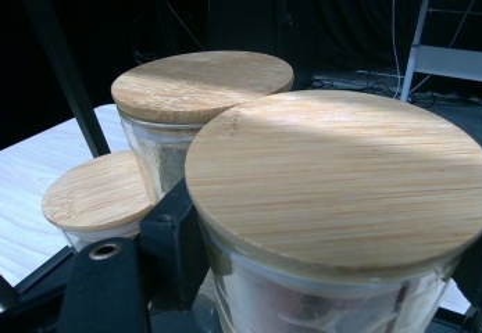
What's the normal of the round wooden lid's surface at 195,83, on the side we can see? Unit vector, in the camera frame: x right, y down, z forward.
[-0.10, -0.80, -0.59]
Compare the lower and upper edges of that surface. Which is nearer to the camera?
lower
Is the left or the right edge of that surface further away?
left
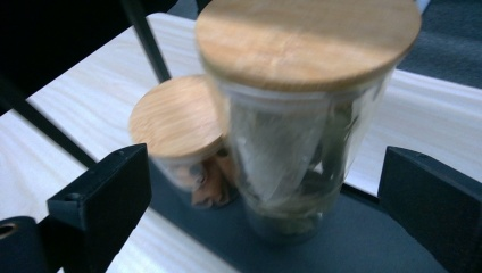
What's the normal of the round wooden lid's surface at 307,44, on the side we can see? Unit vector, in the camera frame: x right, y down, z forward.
[-0.13, -0.58, -0.80]
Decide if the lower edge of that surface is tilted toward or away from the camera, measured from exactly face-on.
toward
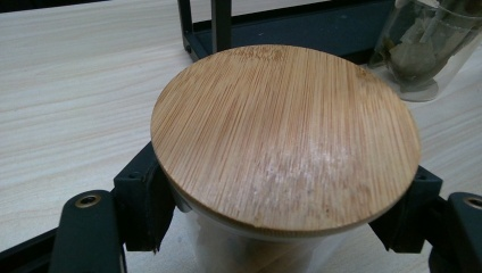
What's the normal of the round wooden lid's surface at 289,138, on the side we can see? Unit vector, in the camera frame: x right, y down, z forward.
[0.00, -0.66, -0.75]
